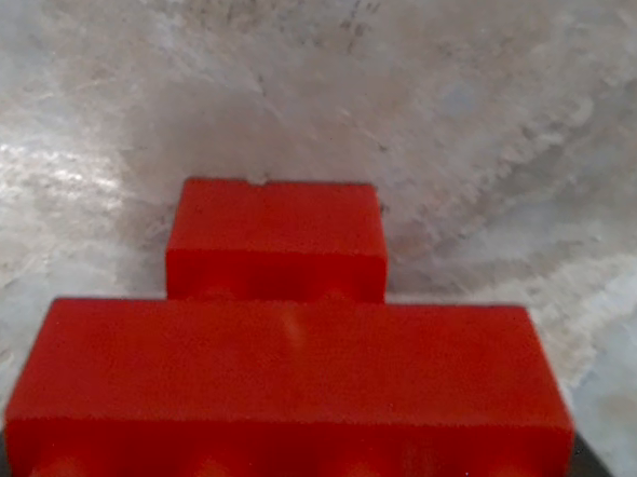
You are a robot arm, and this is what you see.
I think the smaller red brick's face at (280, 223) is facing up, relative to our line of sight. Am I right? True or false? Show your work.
Normal (right, down, forward): x=0.04, y=-0.80, z=-0.60
Result: true
